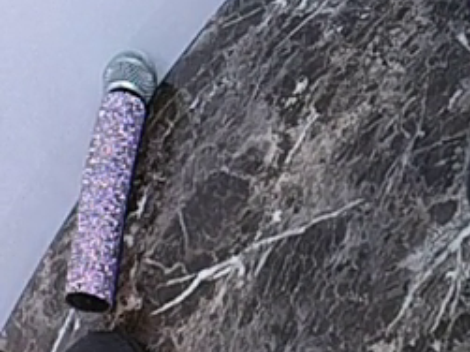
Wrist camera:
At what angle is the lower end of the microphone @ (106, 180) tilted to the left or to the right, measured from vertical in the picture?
Left by 11°.
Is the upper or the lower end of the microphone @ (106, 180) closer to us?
Lower.
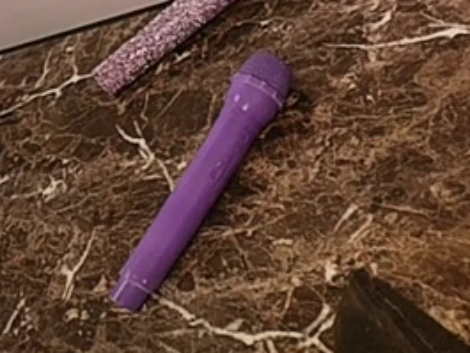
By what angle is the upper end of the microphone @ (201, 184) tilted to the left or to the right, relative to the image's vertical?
Right by 33°.
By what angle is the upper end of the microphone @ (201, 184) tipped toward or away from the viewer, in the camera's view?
Away by 7°.
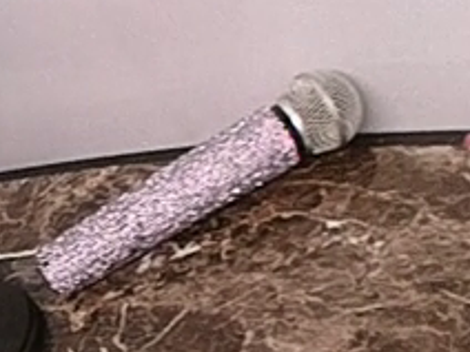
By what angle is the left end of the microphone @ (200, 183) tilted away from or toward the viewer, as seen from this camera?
Toward by 7°.
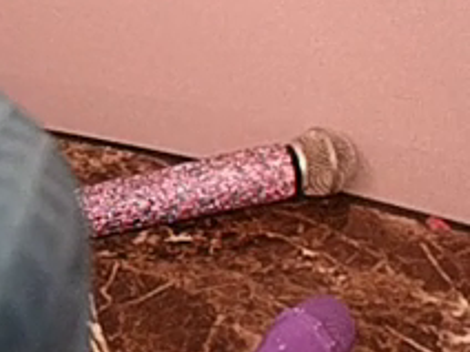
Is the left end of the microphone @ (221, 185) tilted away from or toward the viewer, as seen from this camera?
Toward.
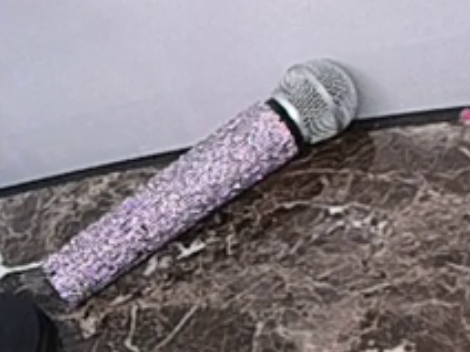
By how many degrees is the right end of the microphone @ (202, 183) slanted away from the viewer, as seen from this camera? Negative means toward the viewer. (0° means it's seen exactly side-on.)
7
